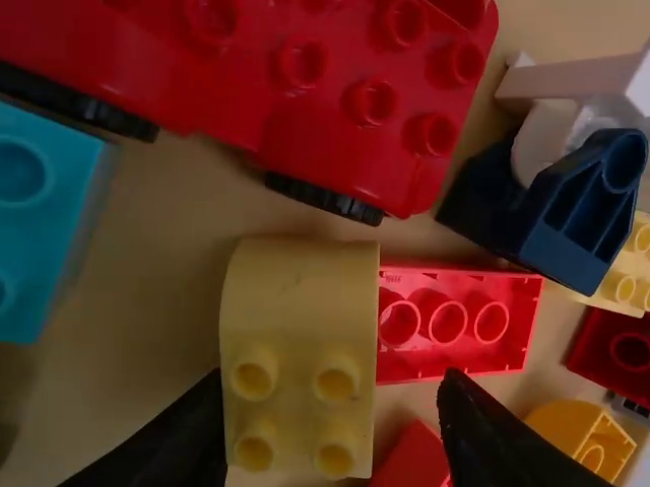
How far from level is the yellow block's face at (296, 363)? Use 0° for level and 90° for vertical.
23 degrees
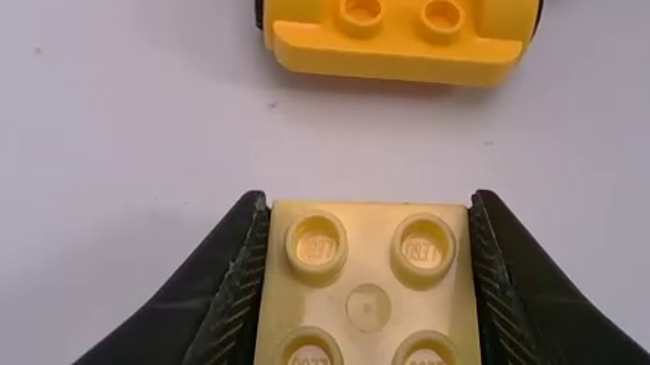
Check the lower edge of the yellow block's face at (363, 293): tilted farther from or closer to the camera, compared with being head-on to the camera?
Closer
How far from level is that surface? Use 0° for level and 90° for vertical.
5 degrees
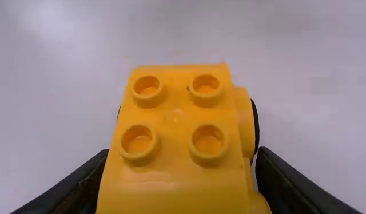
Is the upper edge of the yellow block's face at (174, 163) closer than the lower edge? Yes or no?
No
